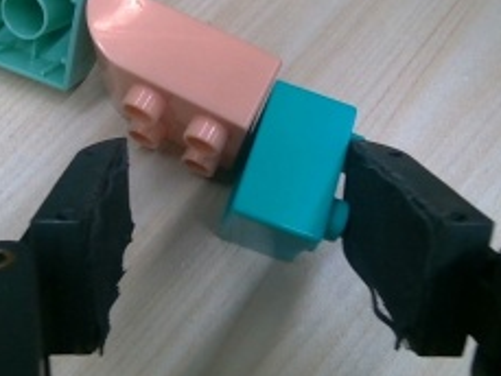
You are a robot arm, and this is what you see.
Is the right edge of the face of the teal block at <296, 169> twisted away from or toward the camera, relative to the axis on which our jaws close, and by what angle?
7 deg away.
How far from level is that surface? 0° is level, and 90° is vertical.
4 deg.
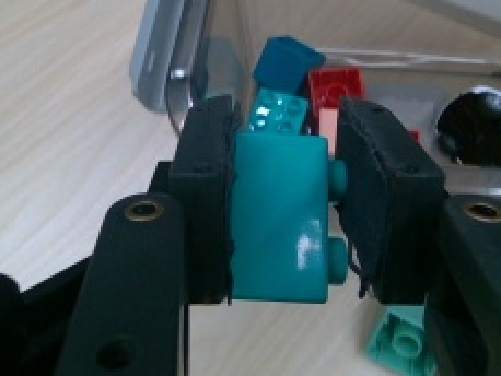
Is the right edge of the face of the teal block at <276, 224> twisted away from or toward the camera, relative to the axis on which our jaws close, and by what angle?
4 deg toward.
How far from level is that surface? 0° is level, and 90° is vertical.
6 deg.
